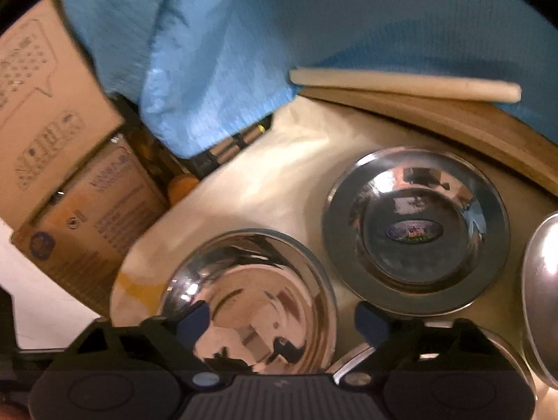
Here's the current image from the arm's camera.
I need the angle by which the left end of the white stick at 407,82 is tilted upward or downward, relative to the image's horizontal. 6° up
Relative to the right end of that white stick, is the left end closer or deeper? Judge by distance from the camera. Deeper
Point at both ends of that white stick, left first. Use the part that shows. 289,82 and 520,106
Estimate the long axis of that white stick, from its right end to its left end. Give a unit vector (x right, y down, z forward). [-0.77, -0.22, 0.60]
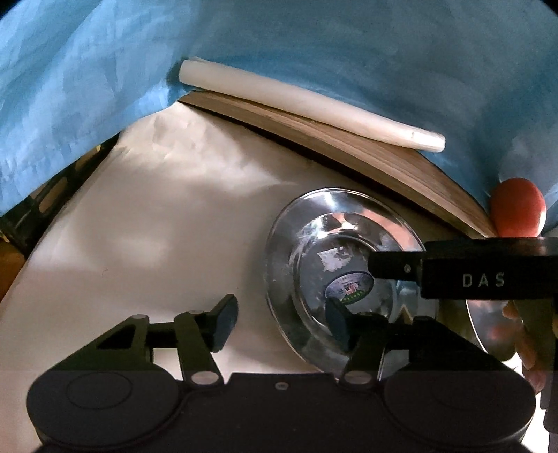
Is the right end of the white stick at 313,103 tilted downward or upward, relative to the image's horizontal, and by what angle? 17° down
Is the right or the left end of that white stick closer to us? Left
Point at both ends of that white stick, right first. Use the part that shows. 440,157 and 178,75
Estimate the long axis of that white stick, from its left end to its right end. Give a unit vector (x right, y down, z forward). [0.96, 0.20, 0.20]
